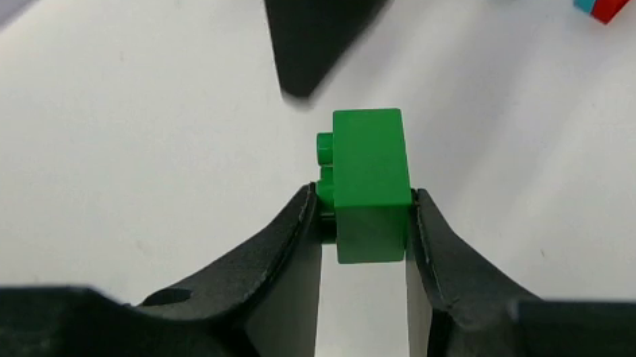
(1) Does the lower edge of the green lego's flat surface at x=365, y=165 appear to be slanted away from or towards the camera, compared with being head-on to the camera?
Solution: towards the camera
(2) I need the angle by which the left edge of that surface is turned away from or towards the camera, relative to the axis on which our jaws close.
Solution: 1 degree towards the camera
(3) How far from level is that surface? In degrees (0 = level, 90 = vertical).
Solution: 11 degrees
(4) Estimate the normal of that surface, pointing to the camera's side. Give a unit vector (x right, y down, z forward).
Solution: [-0.08, -0.54, -0.84]
